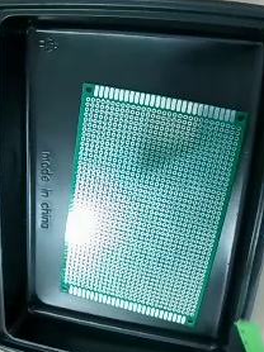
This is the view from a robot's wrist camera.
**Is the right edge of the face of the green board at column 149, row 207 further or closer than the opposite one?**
closer

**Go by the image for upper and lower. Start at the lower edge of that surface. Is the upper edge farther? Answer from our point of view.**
no

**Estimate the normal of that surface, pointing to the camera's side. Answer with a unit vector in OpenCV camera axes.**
(-0.21, 0.27, -0.94)

